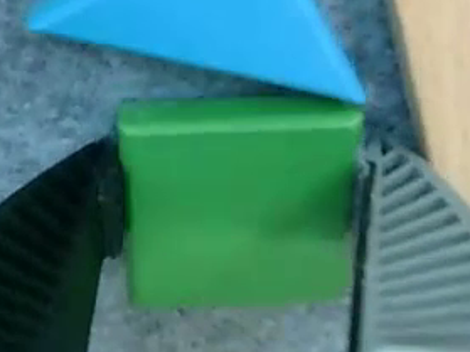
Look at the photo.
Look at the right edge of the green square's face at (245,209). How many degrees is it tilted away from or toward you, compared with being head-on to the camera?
6° away
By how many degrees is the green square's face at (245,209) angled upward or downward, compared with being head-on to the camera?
40° down
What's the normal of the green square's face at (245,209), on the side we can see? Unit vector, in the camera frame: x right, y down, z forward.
[0.07, 0.60, -0.80]
